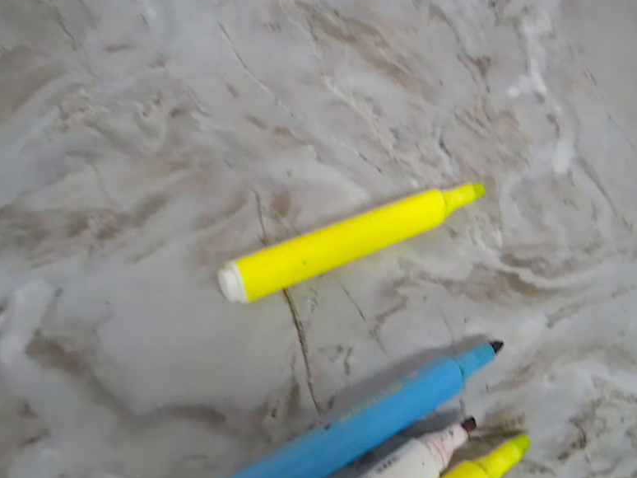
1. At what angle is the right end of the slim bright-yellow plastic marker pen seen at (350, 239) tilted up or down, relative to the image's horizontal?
up by 22 degrees
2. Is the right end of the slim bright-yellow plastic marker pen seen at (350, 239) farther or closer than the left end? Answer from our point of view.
farther
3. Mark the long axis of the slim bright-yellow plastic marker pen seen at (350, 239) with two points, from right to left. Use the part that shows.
(483, 186) and (222, 291)
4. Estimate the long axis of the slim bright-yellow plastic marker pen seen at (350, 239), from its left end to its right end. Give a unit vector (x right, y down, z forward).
x=0.86, y=-0.31, z=0.40
